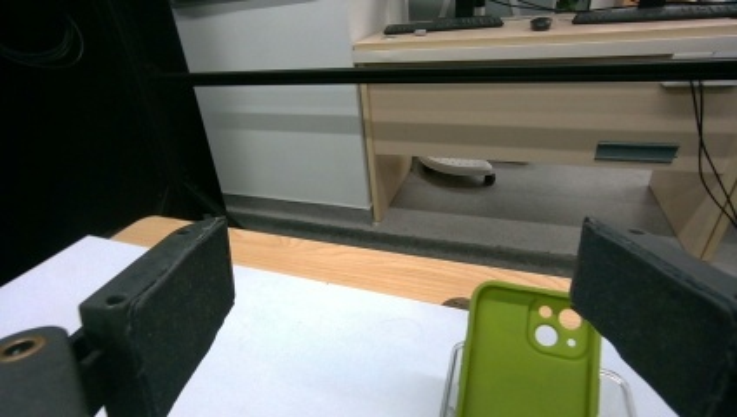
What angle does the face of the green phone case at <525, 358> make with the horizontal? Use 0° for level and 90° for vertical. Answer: 43 deg.
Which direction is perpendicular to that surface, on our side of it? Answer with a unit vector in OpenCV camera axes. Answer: [-0.25, -0.33, -0.91]
